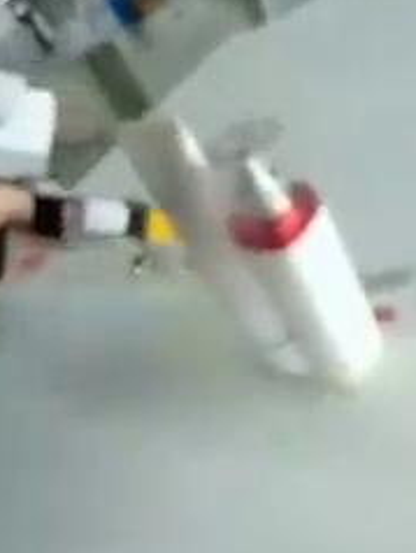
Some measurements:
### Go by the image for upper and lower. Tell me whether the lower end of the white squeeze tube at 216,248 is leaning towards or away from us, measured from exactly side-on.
Away.

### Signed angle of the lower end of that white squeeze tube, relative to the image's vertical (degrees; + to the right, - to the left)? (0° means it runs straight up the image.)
30

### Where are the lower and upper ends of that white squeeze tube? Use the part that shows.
292,379 and 140,117

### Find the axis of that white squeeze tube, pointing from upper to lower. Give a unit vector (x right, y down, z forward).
x=0.44, y=0.73, z=0.52

